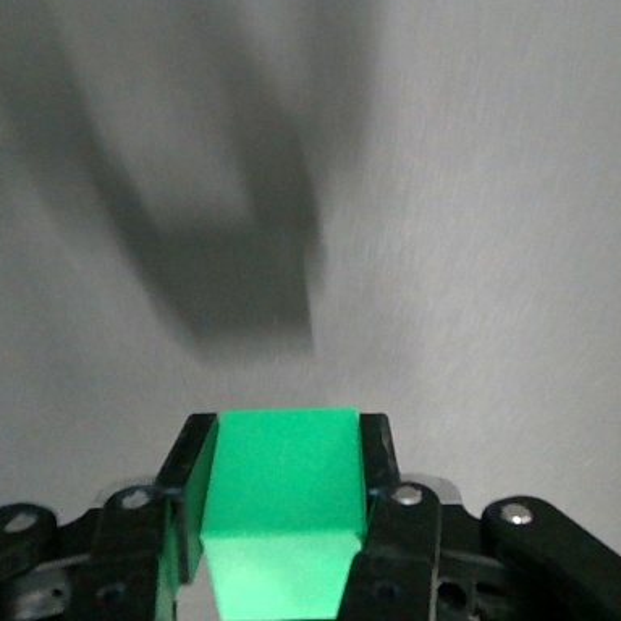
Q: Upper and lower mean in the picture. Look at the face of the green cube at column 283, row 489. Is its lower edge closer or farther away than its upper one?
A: closer
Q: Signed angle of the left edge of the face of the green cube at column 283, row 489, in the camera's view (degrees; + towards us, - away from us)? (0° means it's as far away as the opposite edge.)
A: -6
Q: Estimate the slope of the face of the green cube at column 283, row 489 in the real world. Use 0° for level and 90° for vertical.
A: 90°
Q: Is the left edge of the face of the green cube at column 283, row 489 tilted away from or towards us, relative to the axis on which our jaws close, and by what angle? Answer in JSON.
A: {"direction": "away", "degrees": 1}
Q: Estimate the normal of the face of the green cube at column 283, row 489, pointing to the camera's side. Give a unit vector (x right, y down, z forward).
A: [-0.05, -0.79, -0.62]
